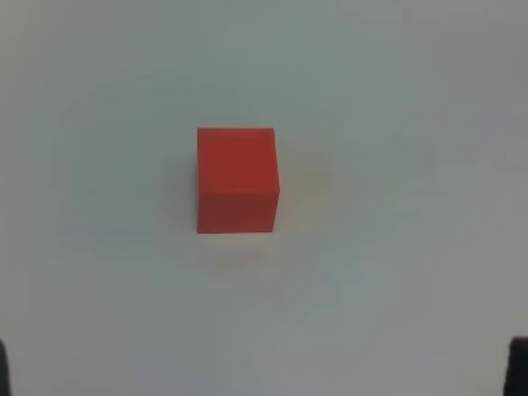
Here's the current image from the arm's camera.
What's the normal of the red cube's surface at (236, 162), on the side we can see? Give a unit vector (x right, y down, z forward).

(0.06, -0.52, -0.85)

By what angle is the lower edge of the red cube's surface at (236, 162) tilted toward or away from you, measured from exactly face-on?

34 degrees toward

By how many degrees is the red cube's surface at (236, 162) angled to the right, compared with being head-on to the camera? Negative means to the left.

2

